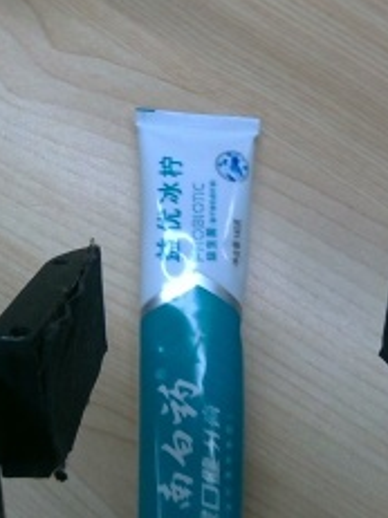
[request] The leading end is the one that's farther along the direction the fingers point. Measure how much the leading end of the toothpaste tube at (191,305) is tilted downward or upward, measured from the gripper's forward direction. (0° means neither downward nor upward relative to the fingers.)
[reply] Upward by 56°
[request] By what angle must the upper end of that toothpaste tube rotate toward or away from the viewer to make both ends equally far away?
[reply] Turn it toward the viewer by 11°
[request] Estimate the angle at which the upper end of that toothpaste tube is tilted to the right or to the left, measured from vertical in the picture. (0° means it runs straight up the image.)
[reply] To the right by 1°
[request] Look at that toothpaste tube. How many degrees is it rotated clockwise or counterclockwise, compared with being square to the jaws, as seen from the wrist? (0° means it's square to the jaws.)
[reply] 0°
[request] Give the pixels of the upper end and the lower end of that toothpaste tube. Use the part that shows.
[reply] (194,111) and (189,517)
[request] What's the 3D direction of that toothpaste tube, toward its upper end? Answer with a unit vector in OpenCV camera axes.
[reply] (0.01, -0.97, 0.26)
